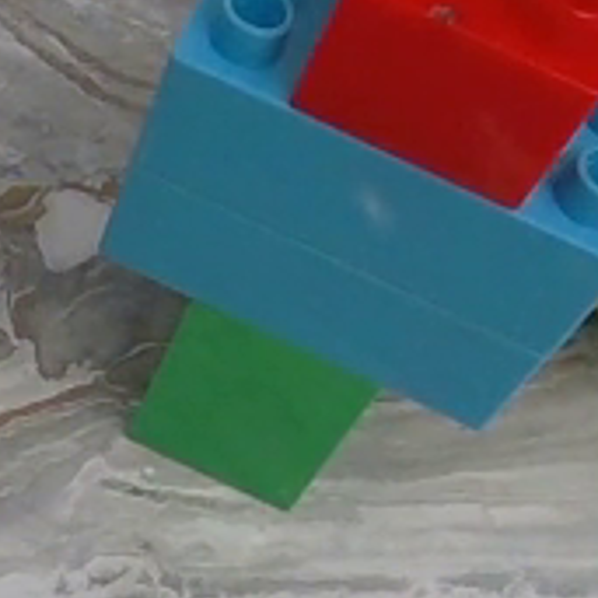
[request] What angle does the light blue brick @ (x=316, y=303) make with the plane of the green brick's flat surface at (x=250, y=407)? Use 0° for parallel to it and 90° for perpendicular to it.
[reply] 3 deg
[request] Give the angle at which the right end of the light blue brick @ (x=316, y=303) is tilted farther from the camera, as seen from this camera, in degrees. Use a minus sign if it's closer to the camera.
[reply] 4
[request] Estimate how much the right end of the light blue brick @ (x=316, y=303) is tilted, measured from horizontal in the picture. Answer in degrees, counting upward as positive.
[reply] -26
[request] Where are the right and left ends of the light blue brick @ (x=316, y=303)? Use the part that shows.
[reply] (x=518, y=404) and (x=118, y=206)
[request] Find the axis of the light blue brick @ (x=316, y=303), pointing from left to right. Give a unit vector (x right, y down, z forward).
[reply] (0.89, 0.45, 0.05)
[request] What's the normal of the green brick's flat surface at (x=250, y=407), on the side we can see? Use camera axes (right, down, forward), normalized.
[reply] (-0.24, 0.66, -0.71)
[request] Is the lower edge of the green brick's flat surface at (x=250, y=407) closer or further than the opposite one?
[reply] further
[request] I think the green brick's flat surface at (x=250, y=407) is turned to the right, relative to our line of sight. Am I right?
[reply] no
